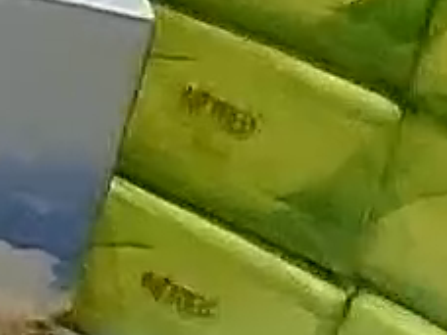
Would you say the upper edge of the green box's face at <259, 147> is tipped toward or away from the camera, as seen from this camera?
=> toward
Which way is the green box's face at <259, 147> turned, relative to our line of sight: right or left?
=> left
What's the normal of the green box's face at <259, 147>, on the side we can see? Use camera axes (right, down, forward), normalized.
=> x=-0.35, y=0.29, z=-0.89
